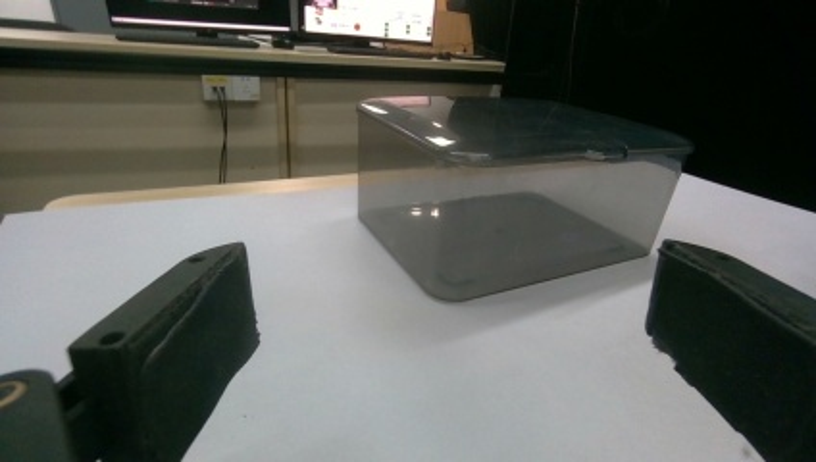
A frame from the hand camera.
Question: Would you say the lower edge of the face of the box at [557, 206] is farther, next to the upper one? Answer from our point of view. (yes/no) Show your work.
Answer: Normal (right, down, forward): (0.43, 0.43, -0.79)
Result: Yes.

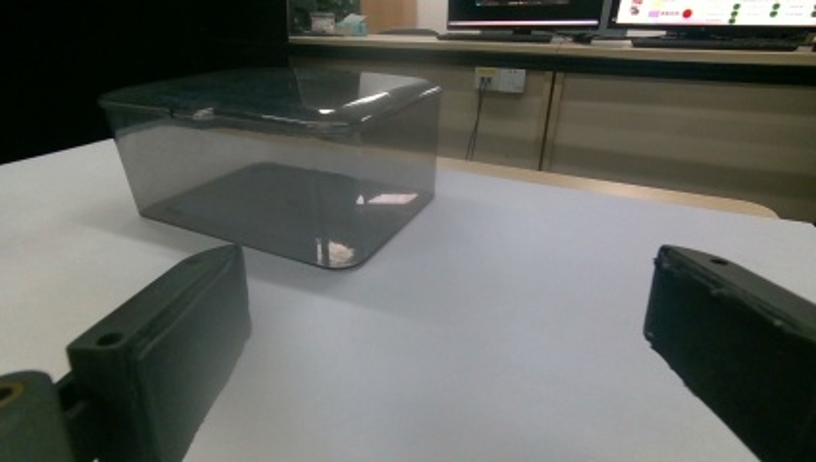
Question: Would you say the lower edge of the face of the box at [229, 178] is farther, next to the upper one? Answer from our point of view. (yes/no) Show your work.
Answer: Normal (right, down, forward): (-0.43, 0.43, -0.80)
Result: Yes.

